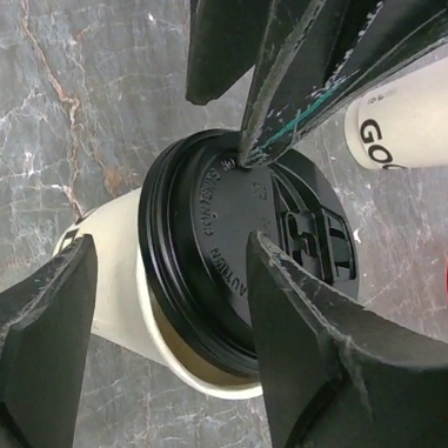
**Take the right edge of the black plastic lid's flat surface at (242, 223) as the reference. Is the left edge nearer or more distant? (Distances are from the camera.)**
nearer

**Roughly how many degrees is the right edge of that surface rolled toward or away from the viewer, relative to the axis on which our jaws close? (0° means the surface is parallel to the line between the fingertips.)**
away from the viewer by 33°

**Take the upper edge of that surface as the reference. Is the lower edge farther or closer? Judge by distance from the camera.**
closer

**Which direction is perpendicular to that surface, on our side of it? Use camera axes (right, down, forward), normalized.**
[0.61, -0.29, -0.74]

